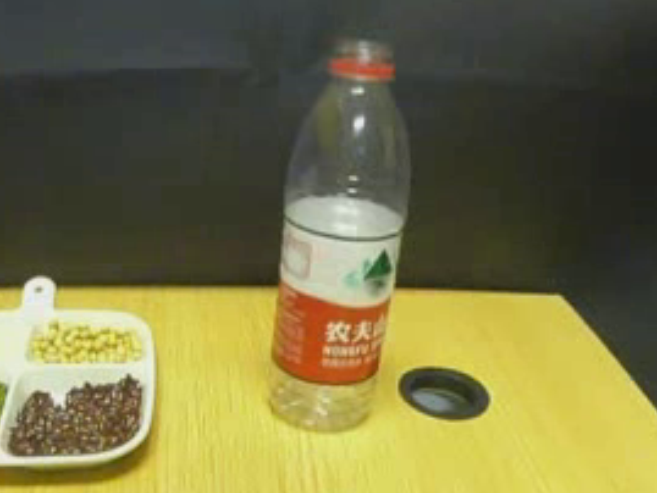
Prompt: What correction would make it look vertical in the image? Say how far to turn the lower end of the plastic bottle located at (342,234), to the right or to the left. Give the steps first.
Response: Ends: lower (318,429); upper (358,39)
Result: turn it 6° to the right

